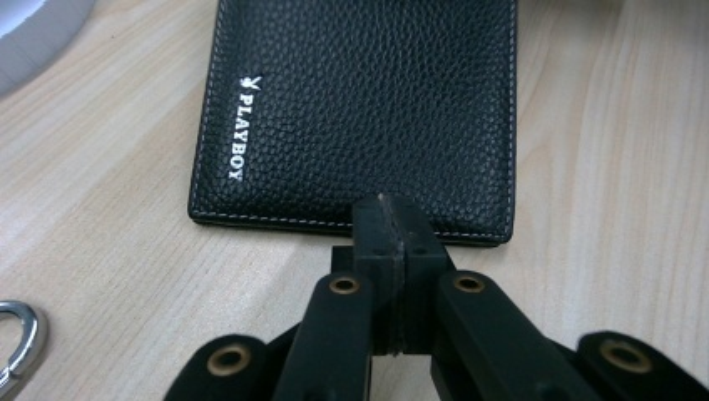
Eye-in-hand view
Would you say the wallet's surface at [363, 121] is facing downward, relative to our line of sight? No
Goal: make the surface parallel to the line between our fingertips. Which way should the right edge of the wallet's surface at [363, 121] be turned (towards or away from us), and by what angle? Turn it 2° towards us
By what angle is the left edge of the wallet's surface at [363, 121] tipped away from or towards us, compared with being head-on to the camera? 3° towards
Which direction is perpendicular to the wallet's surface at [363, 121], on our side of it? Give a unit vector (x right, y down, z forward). [0.03, -0.18, -0.98]
